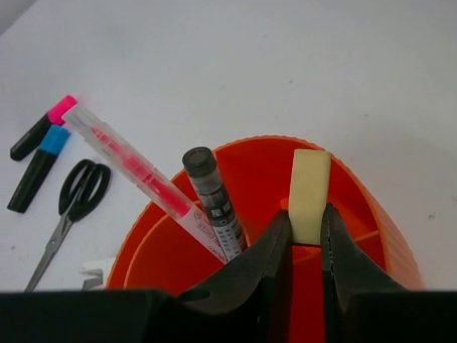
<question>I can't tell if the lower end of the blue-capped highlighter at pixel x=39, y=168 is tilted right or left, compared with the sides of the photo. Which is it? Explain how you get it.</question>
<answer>Ends: lower x=14, y=211; upper x=62, y=127
Result: left</answer>
